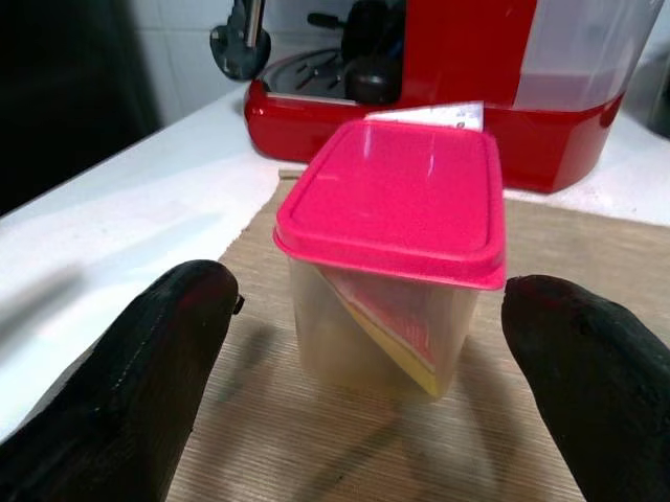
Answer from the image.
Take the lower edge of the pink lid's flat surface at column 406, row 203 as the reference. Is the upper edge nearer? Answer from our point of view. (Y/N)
N
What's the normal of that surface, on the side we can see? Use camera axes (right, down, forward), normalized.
(-0.01, -0.80, -0.60)
